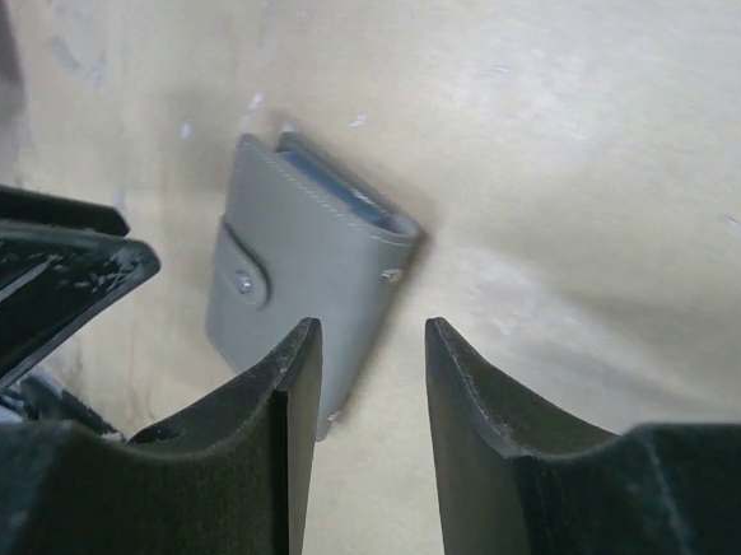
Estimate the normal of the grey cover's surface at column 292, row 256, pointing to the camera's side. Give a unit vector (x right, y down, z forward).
(-0.65, 0.23, -0.72)

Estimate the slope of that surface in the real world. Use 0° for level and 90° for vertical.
1°

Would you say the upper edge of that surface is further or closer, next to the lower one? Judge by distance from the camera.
closer

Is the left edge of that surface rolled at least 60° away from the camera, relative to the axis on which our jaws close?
no

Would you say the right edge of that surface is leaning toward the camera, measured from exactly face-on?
yes

